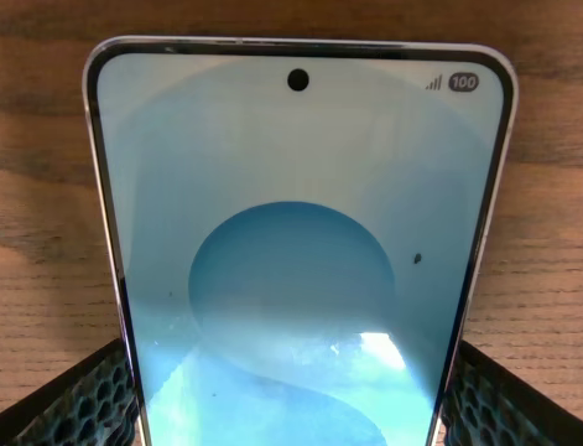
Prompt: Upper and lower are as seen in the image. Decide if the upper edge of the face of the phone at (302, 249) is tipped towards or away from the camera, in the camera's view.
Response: Towards the camera

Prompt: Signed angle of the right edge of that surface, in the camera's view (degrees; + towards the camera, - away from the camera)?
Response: -3

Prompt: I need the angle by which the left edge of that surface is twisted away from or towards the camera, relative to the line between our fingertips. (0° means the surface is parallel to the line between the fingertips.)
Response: 0 degrees

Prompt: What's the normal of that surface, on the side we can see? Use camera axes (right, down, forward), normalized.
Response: x=0.02, y=0.36, z=-0.93

